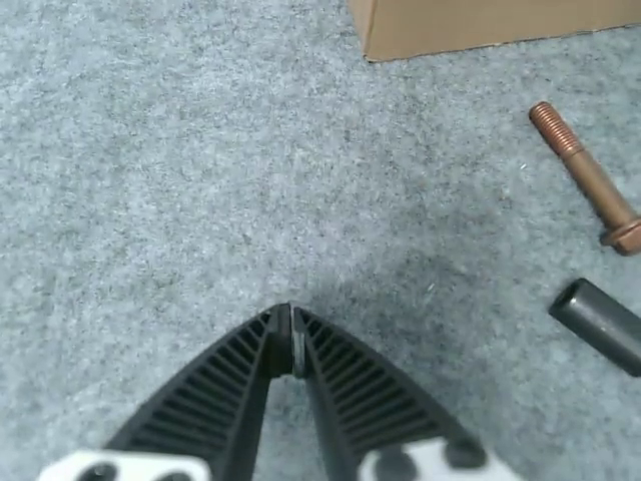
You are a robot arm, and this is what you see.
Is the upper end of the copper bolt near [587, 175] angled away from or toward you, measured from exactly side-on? Away
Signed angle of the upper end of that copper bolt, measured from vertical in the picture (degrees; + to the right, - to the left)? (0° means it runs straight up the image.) -35
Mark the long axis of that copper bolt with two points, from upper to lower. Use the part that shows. [537, 104] and [640, 251]
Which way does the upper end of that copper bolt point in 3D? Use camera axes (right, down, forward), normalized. [-0.32, -0.85, 0.42]
